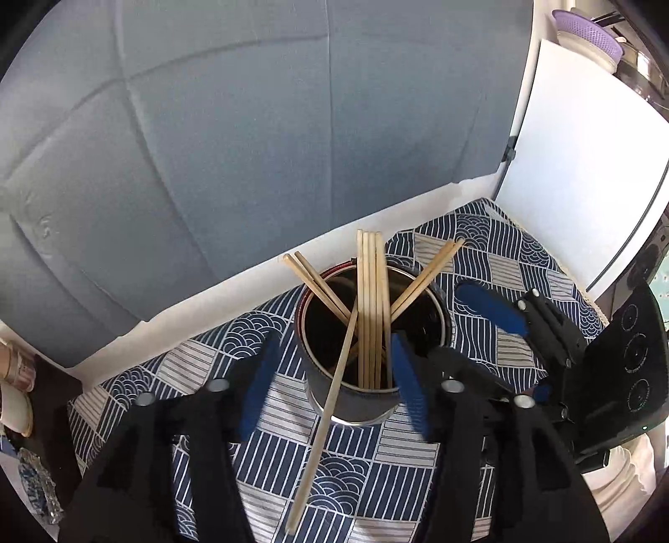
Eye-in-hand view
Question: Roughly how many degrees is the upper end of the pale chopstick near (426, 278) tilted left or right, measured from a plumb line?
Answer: Right by 18 degrees.

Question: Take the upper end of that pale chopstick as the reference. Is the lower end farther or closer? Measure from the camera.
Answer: Farther.

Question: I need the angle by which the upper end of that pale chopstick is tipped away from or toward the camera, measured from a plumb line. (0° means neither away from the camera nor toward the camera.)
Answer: Away by 33 degrees.

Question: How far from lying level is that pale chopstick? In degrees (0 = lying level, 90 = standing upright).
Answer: 54 degrees.

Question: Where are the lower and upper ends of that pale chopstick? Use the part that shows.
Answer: (389, 318) and (460, 236)

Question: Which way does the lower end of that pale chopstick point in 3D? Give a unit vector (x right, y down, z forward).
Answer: (-0.51, 0.73, 0.44)

